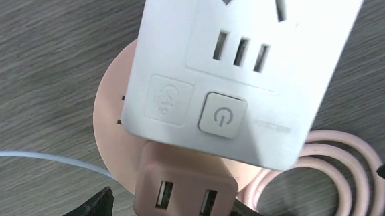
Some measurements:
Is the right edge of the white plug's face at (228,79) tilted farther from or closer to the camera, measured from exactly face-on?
farther from the camera
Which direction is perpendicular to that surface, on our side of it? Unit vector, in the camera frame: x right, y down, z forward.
(0.11, 0.09, -0.99)
